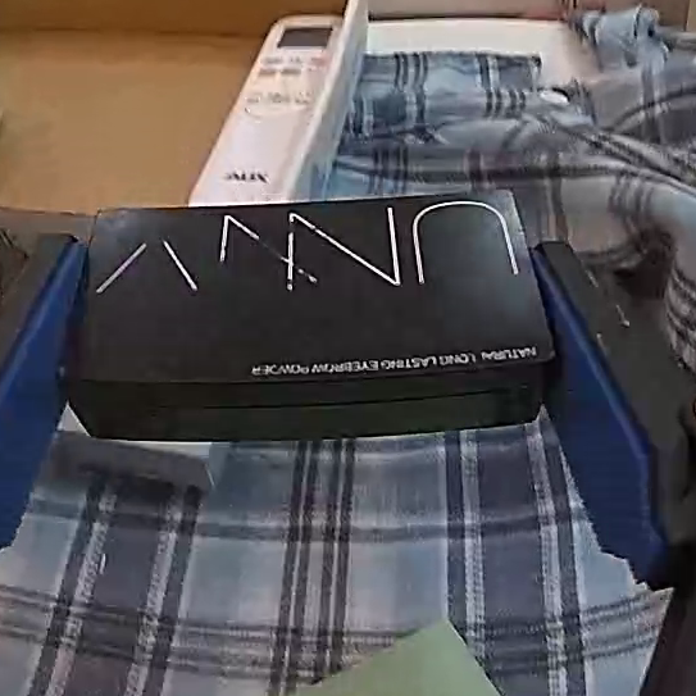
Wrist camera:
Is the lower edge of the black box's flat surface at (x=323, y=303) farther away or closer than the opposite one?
Closer

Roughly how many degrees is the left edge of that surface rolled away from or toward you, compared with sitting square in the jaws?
Away from me by 4 degrees

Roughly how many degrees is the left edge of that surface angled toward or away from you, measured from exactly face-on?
Away from me by 3 degrees

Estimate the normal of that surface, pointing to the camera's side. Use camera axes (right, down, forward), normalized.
[-0.02, -0.47, -0.88]

